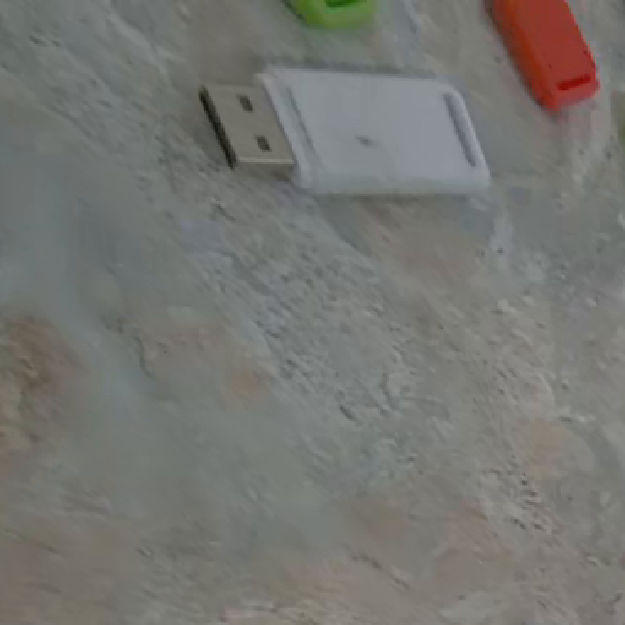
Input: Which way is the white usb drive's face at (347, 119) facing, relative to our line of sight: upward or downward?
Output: Up
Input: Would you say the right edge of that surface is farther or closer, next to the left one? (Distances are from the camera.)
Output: Farther
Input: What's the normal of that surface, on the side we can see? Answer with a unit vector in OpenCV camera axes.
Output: x=0.38, y=-0.39, z=-0.84
